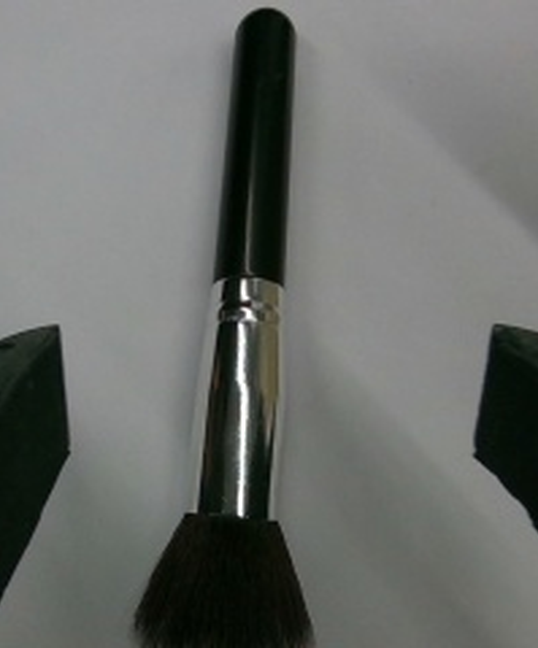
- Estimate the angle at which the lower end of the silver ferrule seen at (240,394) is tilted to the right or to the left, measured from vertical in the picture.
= 4 deg left
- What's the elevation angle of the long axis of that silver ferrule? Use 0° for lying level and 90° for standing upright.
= 4 deg
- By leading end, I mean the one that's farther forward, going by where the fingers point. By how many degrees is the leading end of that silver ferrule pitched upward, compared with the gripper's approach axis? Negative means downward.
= 52
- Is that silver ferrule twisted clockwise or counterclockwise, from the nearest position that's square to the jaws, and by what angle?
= 5 deg CW
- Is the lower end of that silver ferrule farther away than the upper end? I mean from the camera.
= No
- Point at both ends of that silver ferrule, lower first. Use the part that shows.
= (232,516) and (248,278)
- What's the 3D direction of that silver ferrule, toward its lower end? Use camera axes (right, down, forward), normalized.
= [-0.05, 0.93, -0.35]
